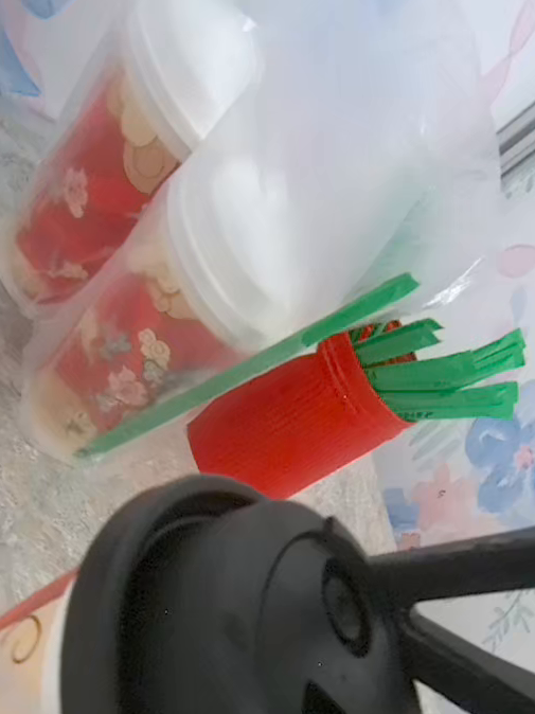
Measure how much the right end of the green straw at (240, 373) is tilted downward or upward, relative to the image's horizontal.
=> 27 degrees up
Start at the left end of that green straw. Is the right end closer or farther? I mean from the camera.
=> closer
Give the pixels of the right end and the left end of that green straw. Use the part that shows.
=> (417, 282) and (77, 457)
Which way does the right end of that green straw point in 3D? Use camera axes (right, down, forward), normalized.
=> x=0.75, y=-0.34, z=-0.56
